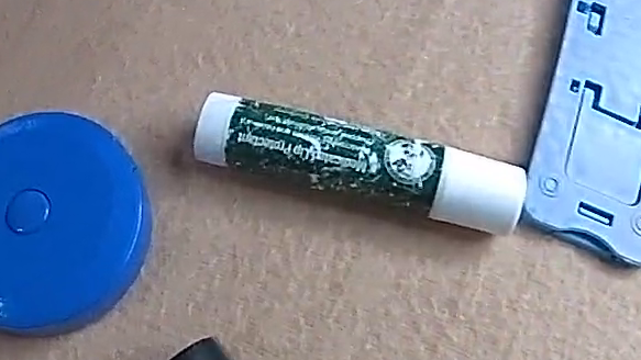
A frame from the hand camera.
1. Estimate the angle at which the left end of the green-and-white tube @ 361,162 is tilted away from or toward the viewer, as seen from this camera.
1 degree away from the viewer.
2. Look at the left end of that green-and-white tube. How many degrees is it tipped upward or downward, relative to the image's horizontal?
14 degrees upward.
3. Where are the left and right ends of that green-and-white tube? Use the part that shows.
198,122 and 522,205
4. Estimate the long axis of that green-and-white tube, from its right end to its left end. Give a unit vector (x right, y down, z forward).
(-0.97, -0.24, 0.06)
